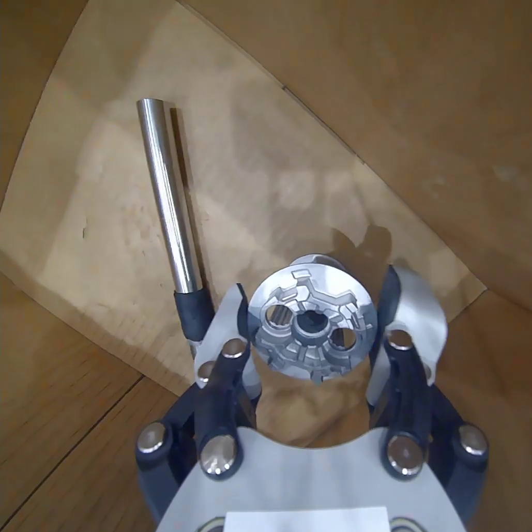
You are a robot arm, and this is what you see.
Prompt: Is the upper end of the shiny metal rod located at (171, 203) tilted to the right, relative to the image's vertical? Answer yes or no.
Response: No.

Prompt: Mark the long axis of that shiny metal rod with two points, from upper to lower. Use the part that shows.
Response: (150, 98) and (191, 292)

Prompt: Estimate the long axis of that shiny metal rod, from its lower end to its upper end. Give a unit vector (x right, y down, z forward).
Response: x=-0.12, y=-0.95, z=-0.29

